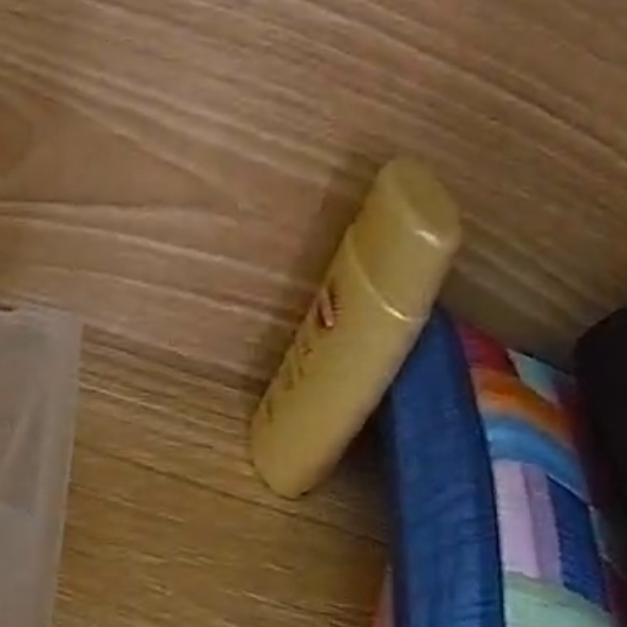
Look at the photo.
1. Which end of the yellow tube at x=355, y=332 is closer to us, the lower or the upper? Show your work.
Ends: upper x=432, y=170; lower x=266, y=488
Axis, lower to upper (right, down, forward): (0.42, -0.77, -0.48)
Result: upper
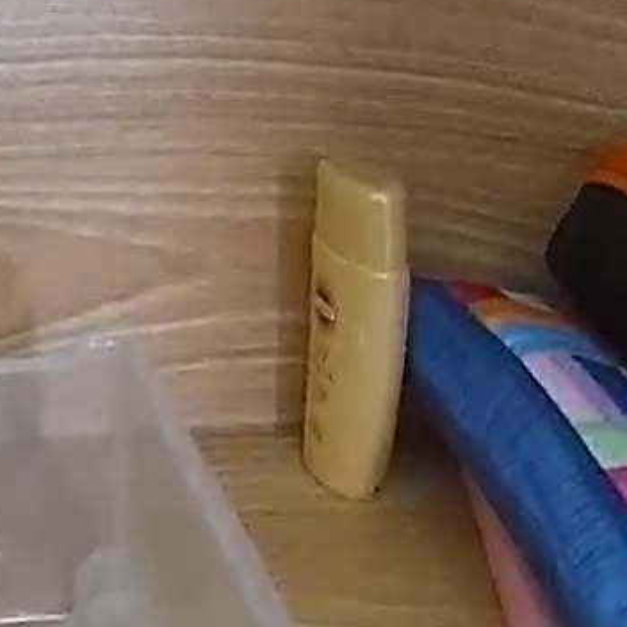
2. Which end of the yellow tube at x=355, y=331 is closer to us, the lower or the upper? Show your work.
Ends: upper x=363, y=165; lower x=336, y=497
Axis, lower to upper (right, down, forward): (0.11, -0.93, -0.35)
Result: upper
